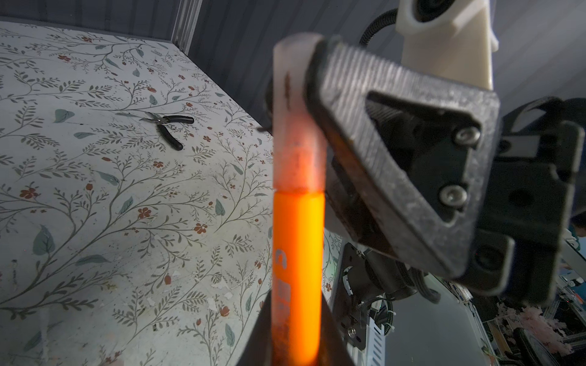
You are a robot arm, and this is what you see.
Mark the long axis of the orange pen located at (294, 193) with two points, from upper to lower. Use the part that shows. (288, 33) and (301, 365)
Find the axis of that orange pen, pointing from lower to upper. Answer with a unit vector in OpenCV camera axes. x=-0.04, y=-0.99, z=-0.12
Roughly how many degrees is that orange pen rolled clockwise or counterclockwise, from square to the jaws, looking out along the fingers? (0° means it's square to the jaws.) 3 deg counterclockwise
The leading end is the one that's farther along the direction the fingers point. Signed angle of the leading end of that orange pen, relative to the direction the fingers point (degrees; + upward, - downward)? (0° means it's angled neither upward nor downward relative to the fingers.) 70
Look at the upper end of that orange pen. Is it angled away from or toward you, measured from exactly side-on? toward me
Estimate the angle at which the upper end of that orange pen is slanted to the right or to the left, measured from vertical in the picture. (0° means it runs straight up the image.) 2 deg to the left
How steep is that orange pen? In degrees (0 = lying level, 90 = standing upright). 41 deg
